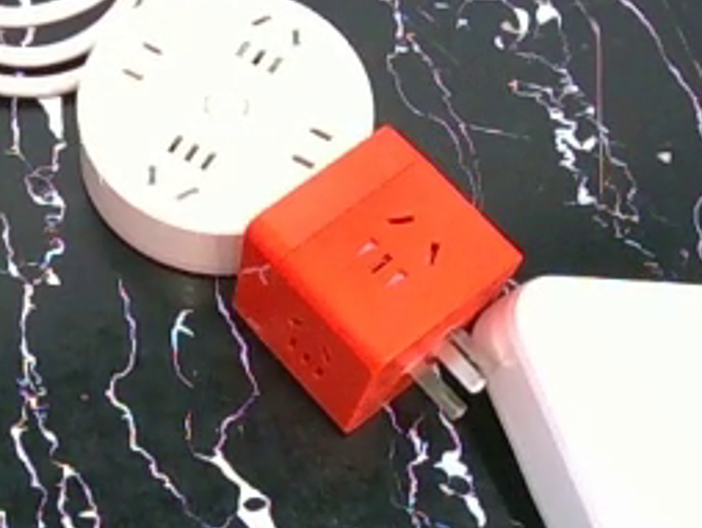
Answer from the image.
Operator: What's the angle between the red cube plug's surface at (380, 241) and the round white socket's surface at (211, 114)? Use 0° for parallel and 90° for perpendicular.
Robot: 3°
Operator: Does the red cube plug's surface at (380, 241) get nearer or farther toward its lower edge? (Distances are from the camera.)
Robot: nearer
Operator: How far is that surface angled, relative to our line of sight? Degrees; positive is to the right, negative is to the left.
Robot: 15
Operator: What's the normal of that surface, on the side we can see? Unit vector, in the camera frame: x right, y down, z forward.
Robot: (0.20, -0.47, -0.86)
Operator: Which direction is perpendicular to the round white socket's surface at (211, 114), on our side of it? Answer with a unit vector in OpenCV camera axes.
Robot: (0.15, -0.46, -0.87)
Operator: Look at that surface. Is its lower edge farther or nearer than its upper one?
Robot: nearer
